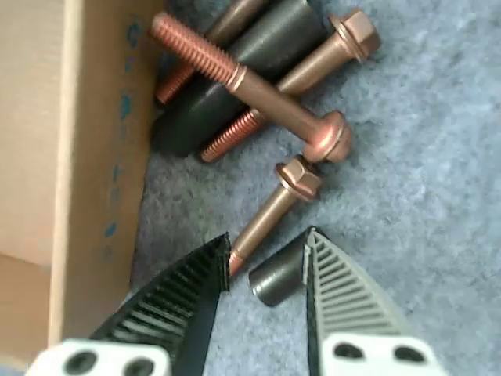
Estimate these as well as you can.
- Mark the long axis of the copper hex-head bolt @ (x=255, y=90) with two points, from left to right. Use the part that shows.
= (x=153, y=19) and (x=347, y=154)
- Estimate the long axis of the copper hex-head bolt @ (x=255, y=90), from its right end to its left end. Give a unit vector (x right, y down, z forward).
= [-0.82, -0.47, -0.33]
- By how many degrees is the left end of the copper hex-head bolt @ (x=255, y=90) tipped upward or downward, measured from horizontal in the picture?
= up by 35°
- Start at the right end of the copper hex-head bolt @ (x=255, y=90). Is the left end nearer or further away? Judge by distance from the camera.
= nearer
